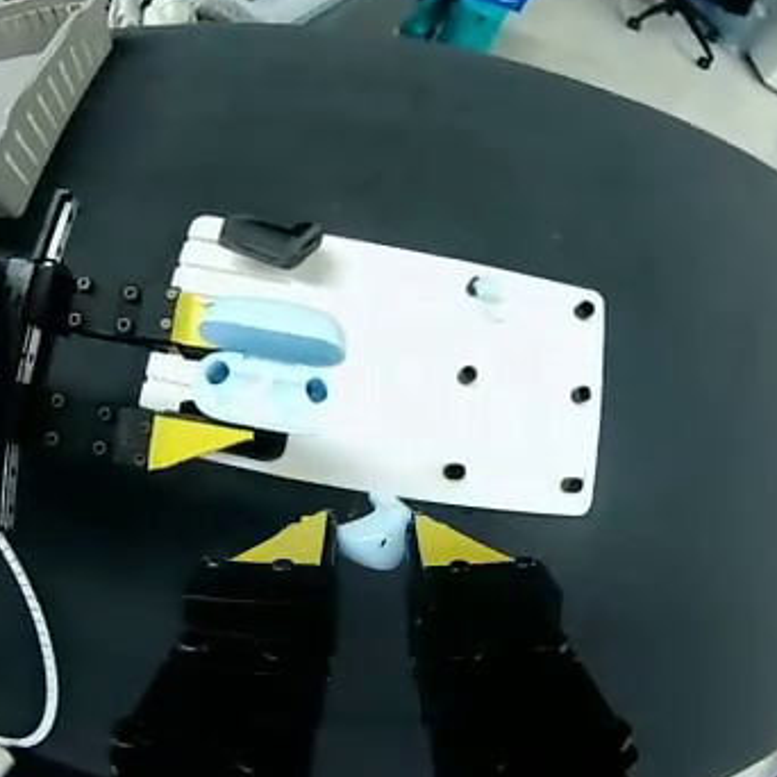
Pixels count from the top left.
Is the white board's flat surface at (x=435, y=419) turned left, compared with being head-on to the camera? no
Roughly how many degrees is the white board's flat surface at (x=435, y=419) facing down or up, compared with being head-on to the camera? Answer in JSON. {"direction": "up", "degrees": 6}
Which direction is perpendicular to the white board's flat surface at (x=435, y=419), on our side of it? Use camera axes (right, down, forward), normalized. (0.10, -0.17, -0.98)
